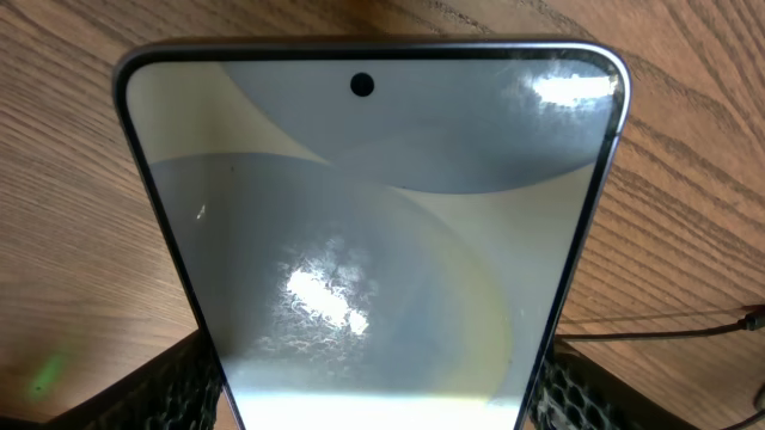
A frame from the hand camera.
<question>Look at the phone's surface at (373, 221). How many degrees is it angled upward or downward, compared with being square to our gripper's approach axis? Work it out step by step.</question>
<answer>Normal (right, down, forward): (-0.06, 0.53, -0.85)
Fingers: (0.01, -0.44, 0.90)
Result: downward by 6 degrees</answer>
